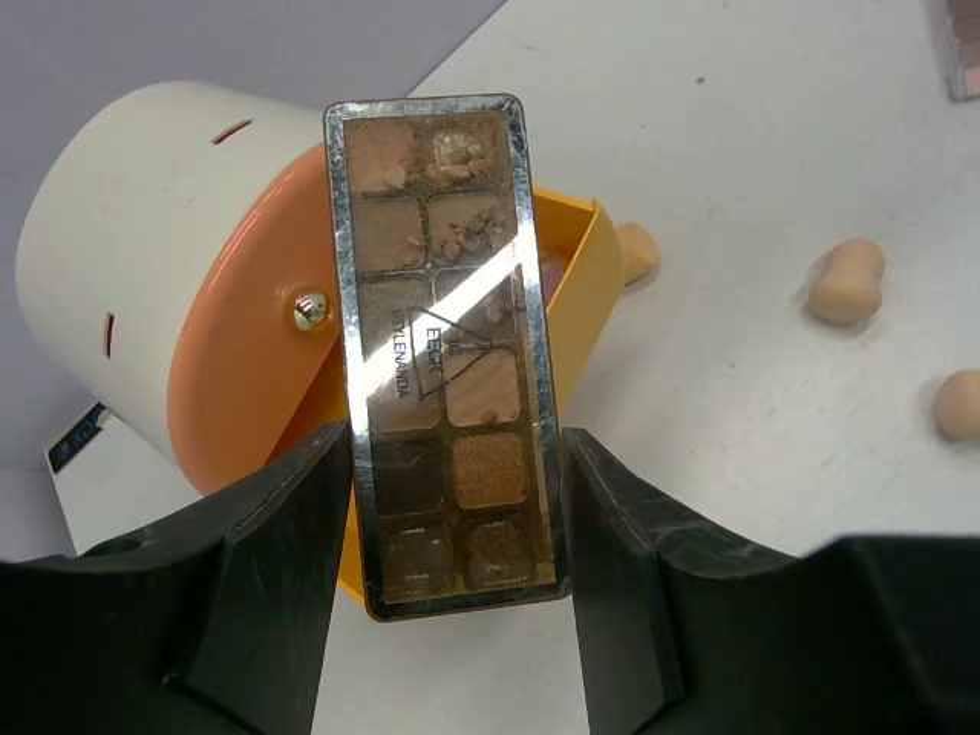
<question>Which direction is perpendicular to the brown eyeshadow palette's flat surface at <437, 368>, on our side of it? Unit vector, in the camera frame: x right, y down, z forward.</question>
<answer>[0.07, -0.08, -0.99]</answer>
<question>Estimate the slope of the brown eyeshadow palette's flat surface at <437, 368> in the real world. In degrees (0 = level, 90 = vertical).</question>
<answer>28°</answer>
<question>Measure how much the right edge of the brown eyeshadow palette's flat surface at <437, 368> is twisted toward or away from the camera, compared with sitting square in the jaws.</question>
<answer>Away by 4°</answer>
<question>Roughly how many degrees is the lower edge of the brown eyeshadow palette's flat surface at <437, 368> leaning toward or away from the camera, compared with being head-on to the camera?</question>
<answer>Toward by 5°</answer>
